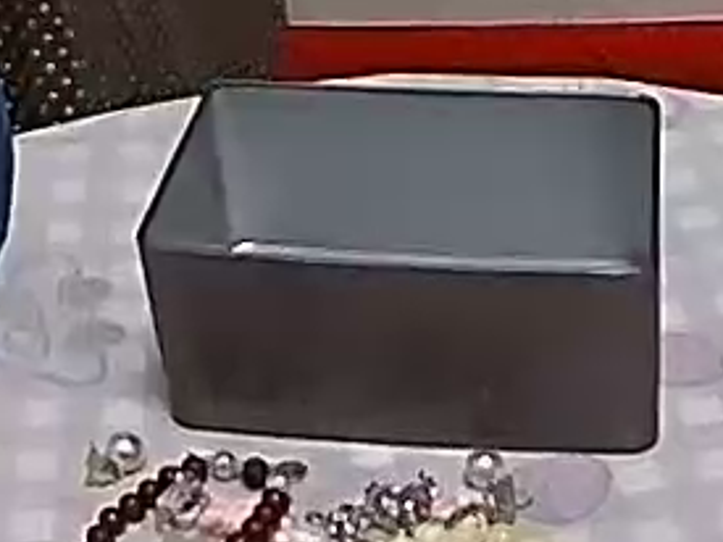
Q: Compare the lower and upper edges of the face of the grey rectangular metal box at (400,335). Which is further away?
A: lower
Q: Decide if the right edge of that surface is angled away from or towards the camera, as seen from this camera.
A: towards
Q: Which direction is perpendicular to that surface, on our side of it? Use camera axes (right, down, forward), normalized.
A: [-0.17, 0.59, -0.79]
